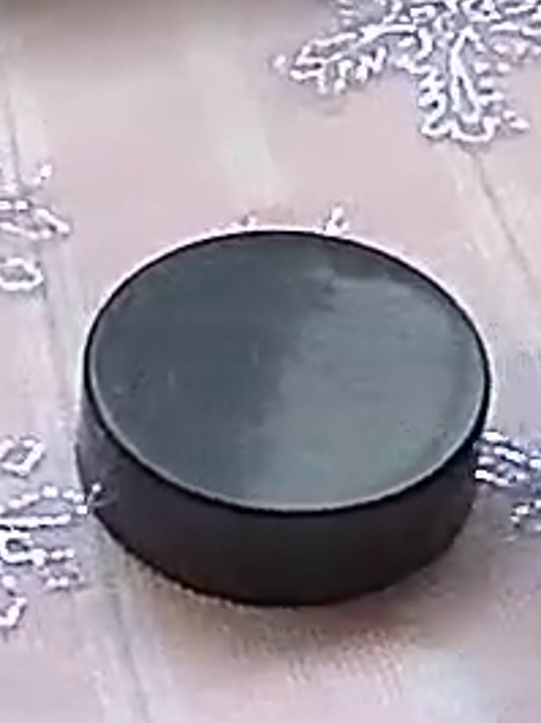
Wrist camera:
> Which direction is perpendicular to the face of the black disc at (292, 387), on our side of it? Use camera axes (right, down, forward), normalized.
(0.04, -0.67, -0.74)
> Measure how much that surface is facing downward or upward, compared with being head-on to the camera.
Up by 42°
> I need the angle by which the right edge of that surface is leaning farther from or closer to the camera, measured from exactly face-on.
Farther by 4°
